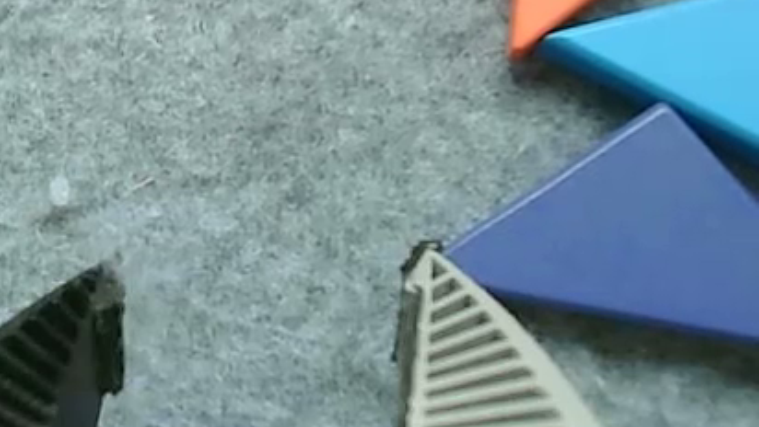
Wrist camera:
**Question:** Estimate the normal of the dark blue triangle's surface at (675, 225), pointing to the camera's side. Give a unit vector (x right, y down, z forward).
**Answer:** x=0.07, y=-0.10, z=-0.99

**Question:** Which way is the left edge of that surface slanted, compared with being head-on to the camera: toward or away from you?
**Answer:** toward

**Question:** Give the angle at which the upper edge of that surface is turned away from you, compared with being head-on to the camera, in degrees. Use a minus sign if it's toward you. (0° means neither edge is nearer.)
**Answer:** 6

